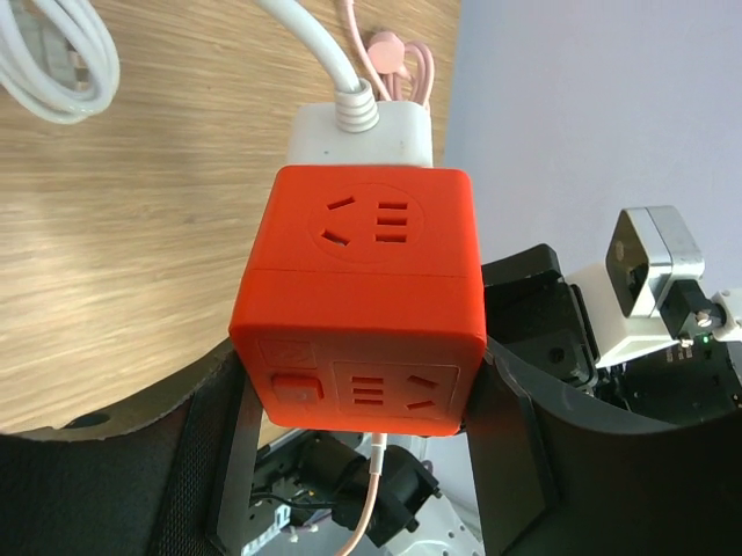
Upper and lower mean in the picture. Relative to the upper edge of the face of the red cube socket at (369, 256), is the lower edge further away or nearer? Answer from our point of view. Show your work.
Normal (right, down, forward): [-0.01, -0.61, -0.79]
Result: Nearer.
